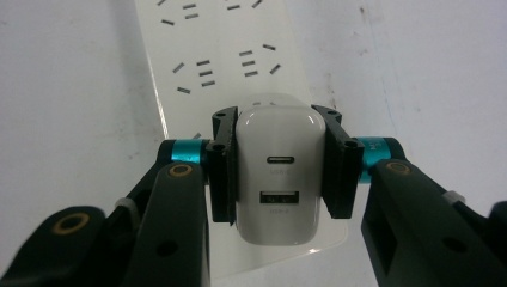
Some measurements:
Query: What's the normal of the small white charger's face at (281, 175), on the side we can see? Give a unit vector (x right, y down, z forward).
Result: [0.00, 0.23, -0.97]
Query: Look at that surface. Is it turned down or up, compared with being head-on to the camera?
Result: down
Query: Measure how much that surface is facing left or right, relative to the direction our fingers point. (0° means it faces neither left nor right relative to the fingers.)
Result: 0°
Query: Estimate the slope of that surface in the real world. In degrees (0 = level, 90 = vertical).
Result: 20°
